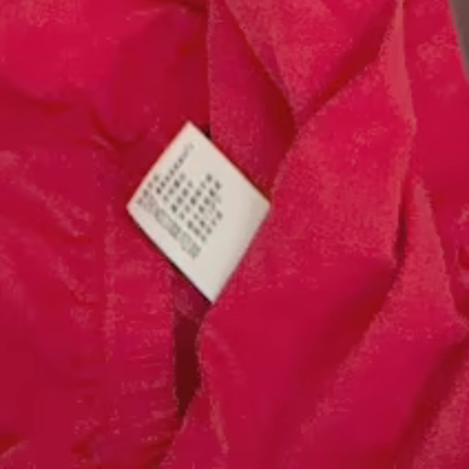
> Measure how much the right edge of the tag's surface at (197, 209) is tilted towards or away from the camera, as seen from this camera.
17° towards the camera.
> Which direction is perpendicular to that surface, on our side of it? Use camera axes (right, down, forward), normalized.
x=-0.26, y=-0.04, z=-0.96
